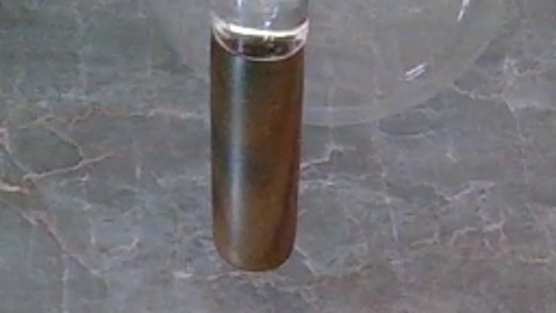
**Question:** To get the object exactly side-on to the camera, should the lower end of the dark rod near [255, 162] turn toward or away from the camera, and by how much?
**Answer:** turn it toward the camera by 36 deg

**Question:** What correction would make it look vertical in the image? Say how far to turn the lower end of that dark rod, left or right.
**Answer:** turn it right by 3 deg

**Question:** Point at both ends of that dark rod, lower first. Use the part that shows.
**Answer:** [251, 270] and [261, 44]

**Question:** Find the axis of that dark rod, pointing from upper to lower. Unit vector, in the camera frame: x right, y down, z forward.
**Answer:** (-0.08, 0.82, 0.57)

